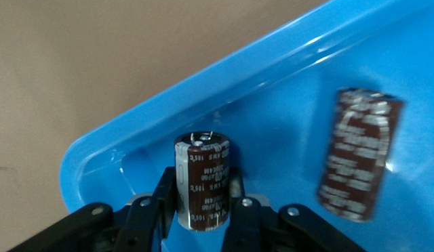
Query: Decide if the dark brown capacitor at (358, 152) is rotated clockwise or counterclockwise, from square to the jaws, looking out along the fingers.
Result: clockwise
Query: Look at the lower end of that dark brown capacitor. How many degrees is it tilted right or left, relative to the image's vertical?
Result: left by 16 deg
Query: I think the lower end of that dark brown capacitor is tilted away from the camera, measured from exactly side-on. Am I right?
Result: yes
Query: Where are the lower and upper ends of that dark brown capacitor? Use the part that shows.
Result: (340, 216) and (375, 91)
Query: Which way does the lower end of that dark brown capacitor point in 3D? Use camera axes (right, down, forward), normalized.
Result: [-0.13, 0.93, 0.34]
